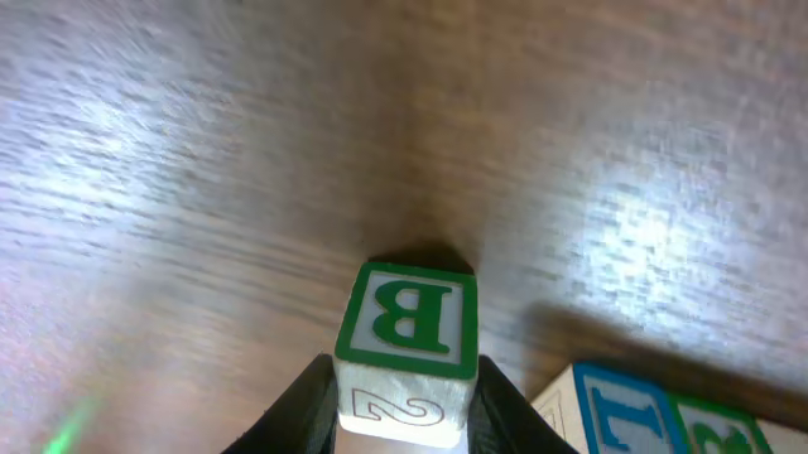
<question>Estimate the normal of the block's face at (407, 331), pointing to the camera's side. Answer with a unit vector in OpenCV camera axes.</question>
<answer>[0.05, -0.78, -0.63]</answer>
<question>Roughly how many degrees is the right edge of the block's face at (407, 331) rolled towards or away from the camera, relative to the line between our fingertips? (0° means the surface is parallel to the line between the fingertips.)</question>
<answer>Away by 3 degrees</answer>
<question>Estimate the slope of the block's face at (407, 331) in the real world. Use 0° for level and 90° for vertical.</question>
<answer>90 degrees</answer>
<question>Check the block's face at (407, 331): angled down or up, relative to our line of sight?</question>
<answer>Up</answer>
